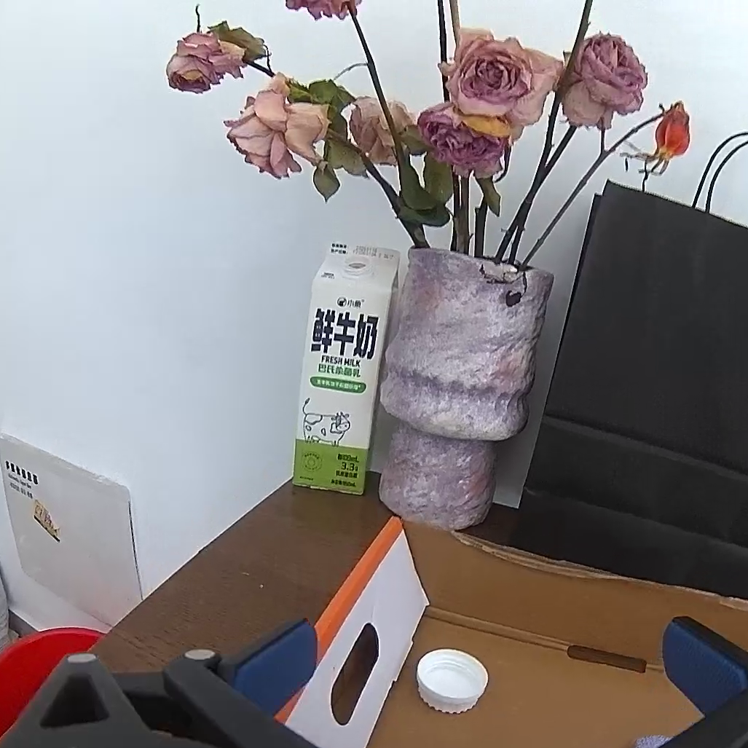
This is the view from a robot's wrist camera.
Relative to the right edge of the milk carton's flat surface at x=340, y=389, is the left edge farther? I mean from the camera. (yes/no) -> yes
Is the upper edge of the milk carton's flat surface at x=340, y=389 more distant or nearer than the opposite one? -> nearer
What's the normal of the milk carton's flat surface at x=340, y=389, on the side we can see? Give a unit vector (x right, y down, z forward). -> (-0.11, 0.21, -0.97)
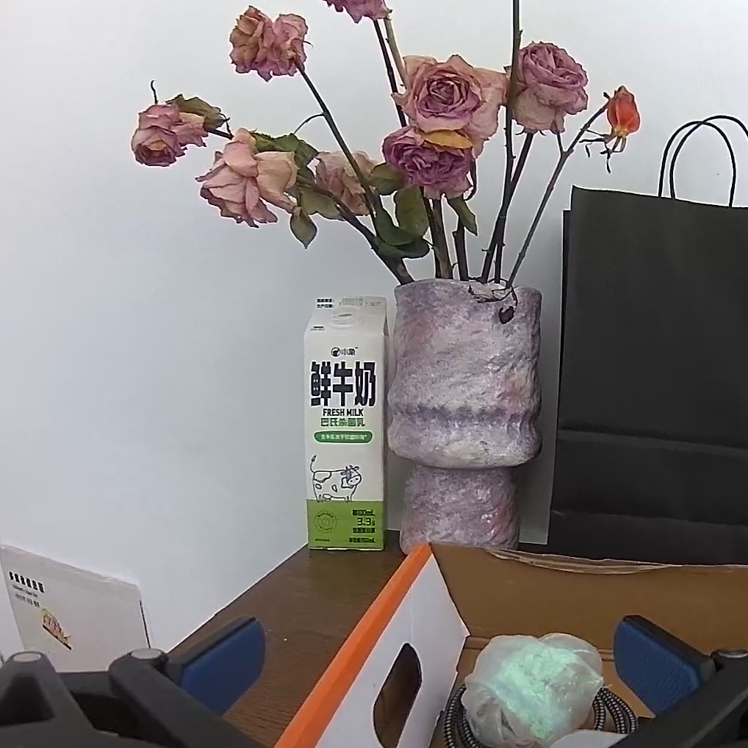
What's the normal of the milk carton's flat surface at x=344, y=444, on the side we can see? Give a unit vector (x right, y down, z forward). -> (-0.10, 0.03, -0.99)
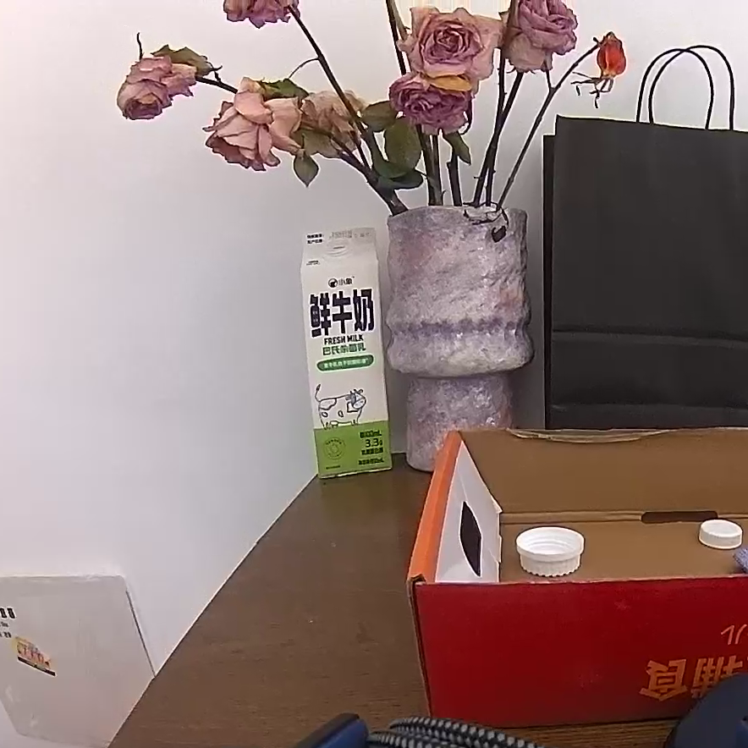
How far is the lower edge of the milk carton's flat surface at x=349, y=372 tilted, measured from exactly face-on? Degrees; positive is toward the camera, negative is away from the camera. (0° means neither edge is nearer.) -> -7
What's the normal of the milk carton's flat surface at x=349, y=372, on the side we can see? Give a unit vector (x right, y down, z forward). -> (0.02, 0.12, -0.99)
